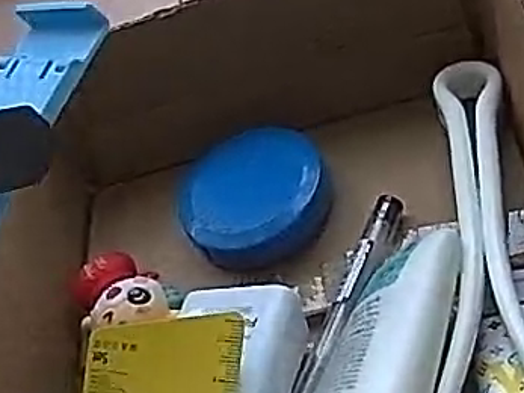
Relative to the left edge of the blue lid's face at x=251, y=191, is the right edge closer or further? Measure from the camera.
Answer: Closer.
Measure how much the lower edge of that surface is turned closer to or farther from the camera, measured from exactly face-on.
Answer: 38° closer.
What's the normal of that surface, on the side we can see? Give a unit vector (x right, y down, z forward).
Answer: x=-0.38, y=-0.56, z=-0.74
